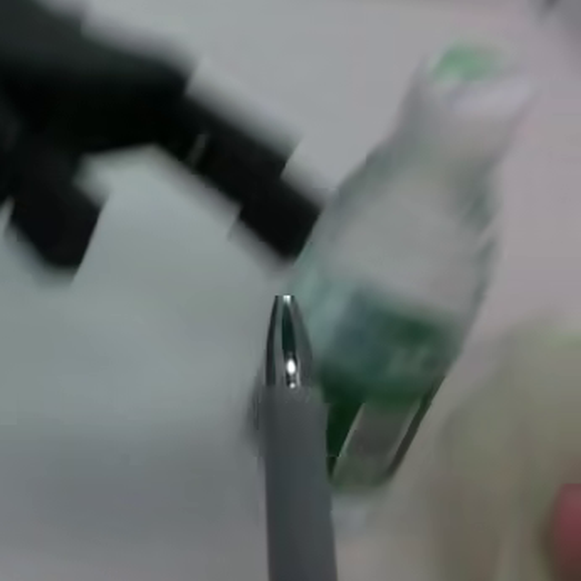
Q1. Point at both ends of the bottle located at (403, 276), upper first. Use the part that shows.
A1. (469, 44) and (340, 504)

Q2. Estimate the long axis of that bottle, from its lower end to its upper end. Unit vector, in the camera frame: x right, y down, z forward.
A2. [0.17, -0.82, -0.55]

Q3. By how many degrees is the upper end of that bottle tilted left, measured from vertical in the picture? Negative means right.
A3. -16

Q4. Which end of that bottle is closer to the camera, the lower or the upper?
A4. The upper end

